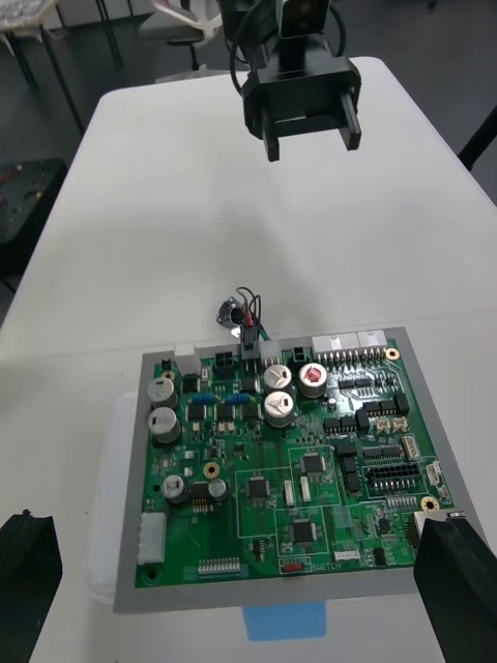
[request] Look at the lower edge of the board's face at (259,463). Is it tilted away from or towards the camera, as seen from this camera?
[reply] Towards the camera
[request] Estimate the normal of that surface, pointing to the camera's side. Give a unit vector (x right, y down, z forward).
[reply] (-0.10, -0.62, -0.78)
